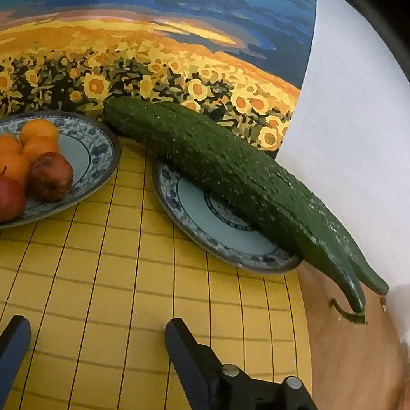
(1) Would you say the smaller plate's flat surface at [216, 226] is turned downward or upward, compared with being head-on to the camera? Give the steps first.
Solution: Normal (right, down, forward): (0.38, -0.73, -0.57)
Result: Up
